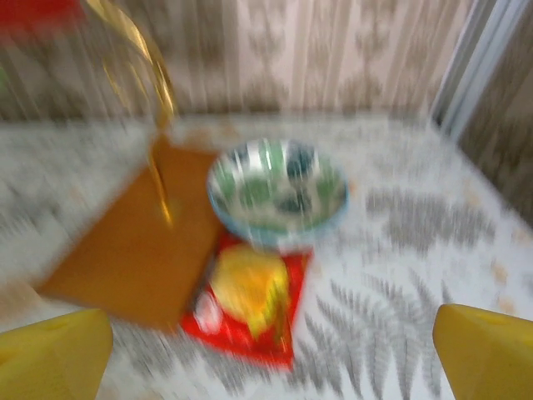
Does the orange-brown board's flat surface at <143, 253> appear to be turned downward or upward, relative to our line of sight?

up

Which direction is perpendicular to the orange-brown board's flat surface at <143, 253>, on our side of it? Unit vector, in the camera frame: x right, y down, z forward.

[0.02, -0.72, -0.70]

